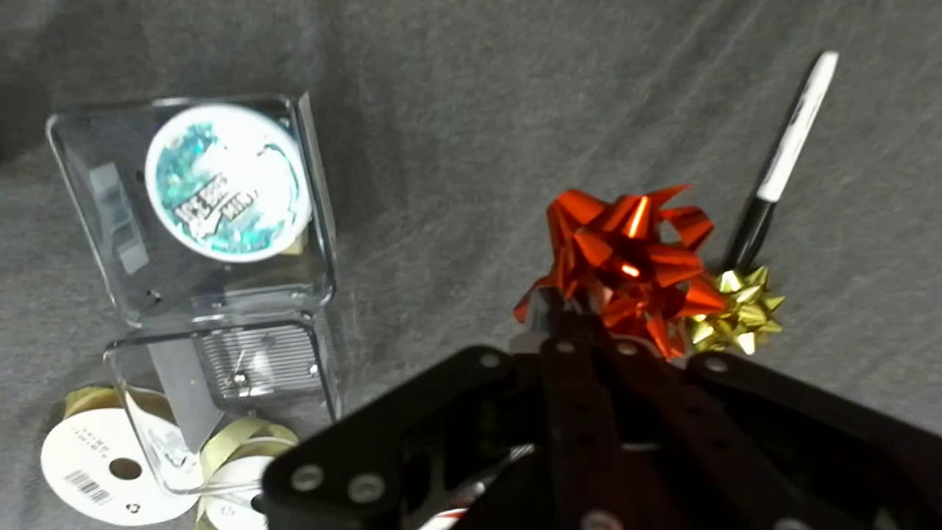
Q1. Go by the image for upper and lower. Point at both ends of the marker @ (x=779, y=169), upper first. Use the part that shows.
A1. (x=831, y=51) and (x=733, y=273)

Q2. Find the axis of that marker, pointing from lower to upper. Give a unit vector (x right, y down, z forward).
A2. (0.25, -0.92, -0.30)

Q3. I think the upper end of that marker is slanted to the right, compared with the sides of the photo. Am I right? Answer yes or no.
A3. Yes

